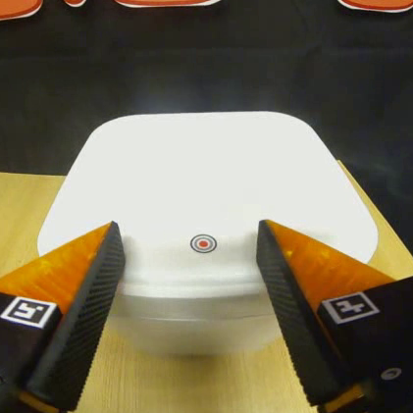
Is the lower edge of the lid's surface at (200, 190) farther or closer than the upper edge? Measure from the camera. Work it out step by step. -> Normal (right, down, forward): x=0.02, y=-0.69, z=-0.72
Result: closer
